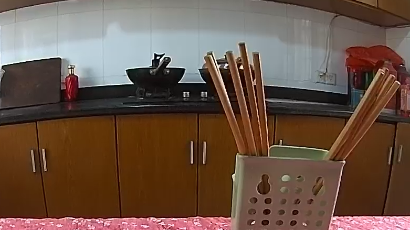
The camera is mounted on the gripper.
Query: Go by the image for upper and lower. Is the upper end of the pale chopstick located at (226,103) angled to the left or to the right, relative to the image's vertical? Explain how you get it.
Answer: Ends: upper (206,53); lower (243,154)
Result: left
